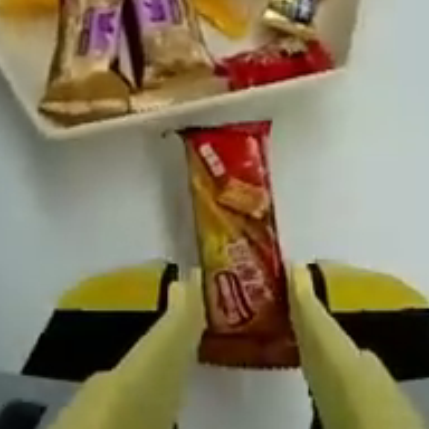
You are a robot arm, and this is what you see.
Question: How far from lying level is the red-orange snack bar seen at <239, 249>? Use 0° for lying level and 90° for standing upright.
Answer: 4°

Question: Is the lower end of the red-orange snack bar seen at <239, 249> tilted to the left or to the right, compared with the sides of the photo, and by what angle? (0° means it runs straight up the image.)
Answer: right by 8°

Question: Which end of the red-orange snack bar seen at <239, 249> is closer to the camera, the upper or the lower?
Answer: lower

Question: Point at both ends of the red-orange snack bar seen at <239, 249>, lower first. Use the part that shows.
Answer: <256, 372> and <222, 124>

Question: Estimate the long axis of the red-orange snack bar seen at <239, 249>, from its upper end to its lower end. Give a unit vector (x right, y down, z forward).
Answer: [0.11, 0.97, -0.22]

